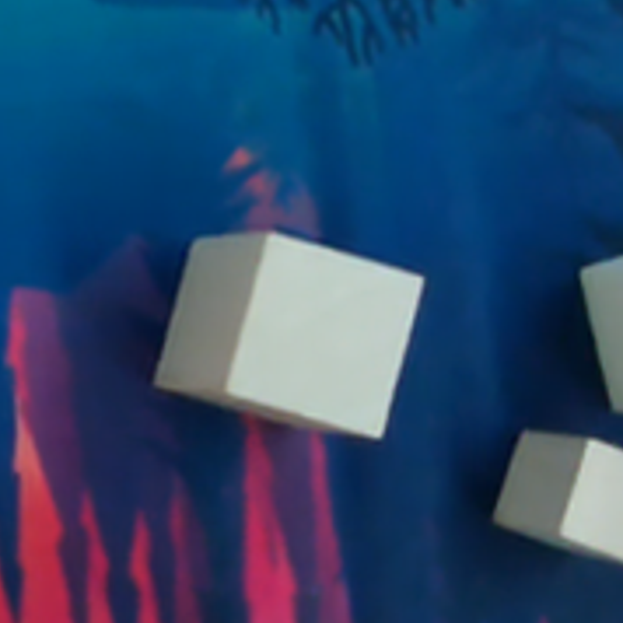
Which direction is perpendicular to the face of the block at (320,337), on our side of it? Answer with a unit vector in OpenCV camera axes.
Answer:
(0.47, 0.01, -0.88)
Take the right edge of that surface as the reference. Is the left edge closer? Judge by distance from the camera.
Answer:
Yes
